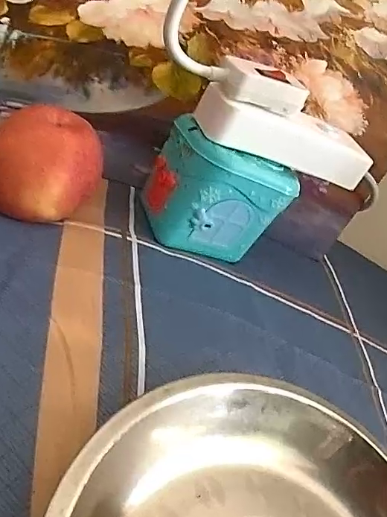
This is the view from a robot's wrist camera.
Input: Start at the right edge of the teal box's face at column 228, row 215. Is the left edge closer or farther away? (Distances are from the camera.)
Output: closer
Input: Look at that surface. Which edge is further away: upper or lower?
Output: the lower edge
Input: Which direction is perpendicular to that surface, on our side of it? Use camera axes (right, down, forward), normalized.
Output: (0.22, 0.69, -0.69)
